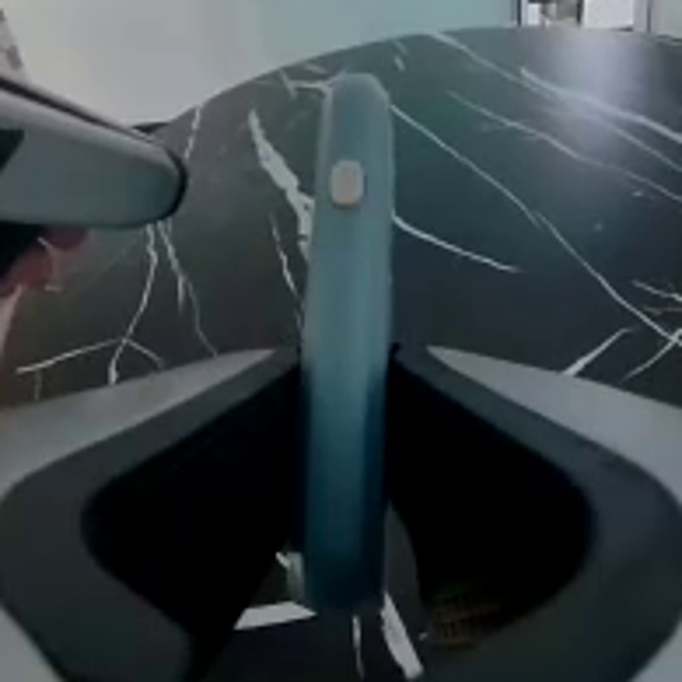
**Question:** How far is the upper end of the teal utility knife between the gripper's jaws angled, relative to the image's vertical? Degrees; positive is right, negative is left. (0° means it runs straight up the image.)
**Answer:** 2

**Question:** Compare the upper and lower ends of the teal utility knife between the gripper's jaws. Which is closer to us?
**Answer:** Lower.

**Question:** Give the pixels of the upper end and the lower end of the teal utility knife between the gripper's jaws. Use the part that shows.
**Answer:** [355, 74] and [340, 613]

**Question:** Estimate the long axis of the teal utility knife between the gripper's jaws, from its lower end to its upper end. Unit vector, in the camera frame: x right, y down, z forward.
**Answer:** [0.03, -0.99, 0.13]

